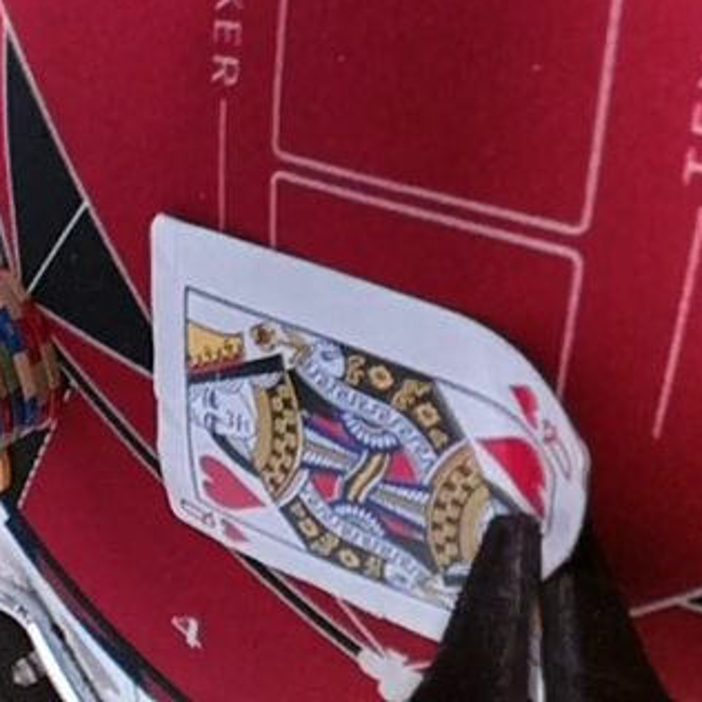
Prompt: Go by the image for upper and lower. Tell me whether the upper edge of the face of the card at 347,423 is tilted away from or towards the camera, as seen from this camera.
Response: Towards.

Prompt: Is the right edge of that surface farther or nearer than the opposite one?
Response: Nearer.

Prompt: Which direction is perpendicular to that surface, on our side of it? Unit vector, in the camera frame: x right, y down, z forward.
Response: x=-0.56, y=0.37, z=-0.74

